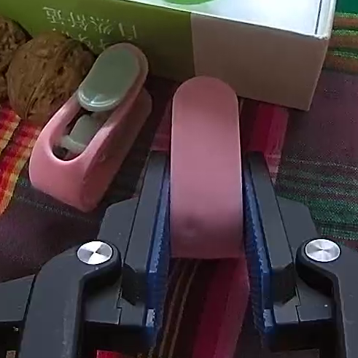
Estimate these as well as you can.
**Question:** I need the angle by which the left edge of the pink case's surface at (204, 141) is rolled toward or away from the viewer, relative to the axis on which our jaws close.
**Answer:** 1 degree toward

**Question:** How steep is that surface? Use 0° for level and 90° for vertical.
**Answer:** 3 degrees

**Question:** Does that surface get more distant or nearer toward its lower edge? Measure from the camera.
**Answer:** nearer

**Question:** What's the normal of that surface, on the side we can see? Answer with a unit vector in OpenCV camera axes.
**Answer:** [-0.02, -0.40, -0.92]

